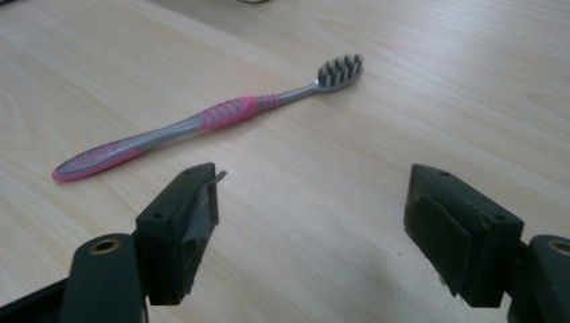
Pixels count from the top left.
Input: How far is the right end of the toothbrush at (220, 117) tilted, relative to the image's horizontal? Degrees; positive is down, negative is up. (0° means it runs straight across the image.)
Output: -18
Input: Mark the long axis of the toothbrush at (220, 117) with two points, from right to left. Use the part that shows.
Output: (365, 70) and (50, 173)
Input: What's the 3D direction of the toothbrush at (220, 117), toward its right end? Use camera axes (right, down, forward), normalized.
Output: [0.93, -0.34, 0.16]
